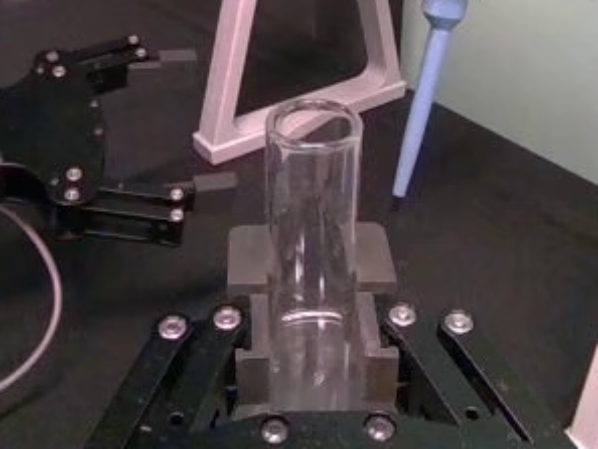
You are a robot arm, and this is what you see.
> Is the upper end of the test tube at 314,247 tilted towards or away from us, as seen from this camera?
Towards
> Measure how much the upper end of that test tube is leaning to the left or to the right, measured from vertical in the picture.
0°
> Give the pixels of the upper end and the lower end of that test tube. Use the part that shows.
314,99 and 314,410
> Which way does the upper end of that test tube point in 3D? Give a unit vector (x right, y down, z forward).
[0.00, -0.87, -0.49]
